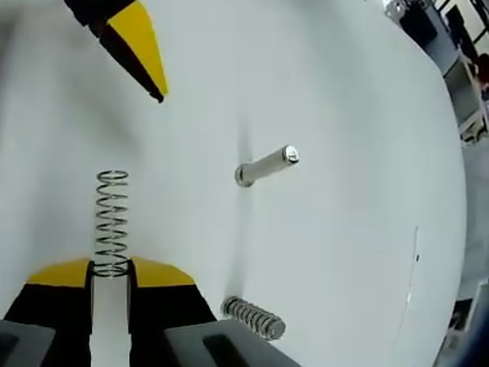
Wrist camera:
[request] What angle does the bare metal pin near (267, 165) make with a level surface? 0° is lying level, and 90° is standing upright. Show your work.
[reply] Ends: right (297, 150); left (235, 179)
Axis, left to right (right, down, forward): [0.48, -0.17, -0.86]
Up: [0.49, -0.18, -0.85]
Result: 89 deg
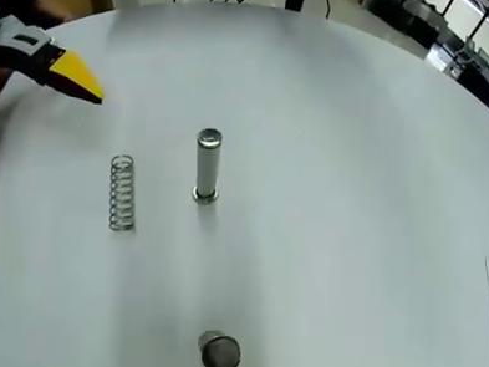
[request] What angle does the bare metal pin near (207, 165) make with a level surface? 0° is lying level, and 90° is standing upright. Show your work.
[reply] Ends: upper (210, 128); lower (204, 202)
Axis, lower to upper (right, down, forward): [0.17, -0.50, -0.85]
Up: [0.18, -0.52, -0.83]
Result: 88 deg
